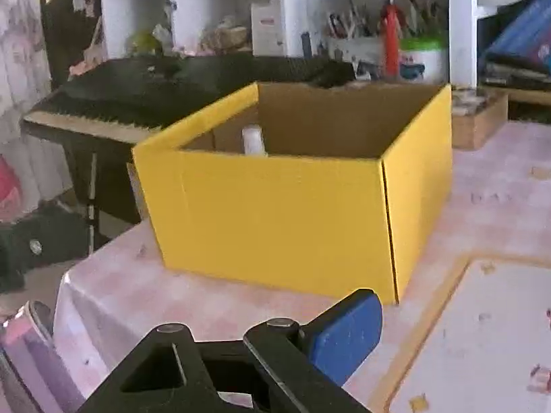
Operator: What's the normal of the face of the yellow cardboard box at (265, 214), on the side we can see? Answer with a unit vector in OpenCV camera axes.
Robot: (-0.48, 0.47, -0.74)
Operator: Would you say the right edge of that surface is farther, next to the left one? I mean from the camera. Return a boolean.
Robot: false
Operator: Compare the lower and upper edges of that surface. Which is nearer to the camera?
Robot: the upper edge
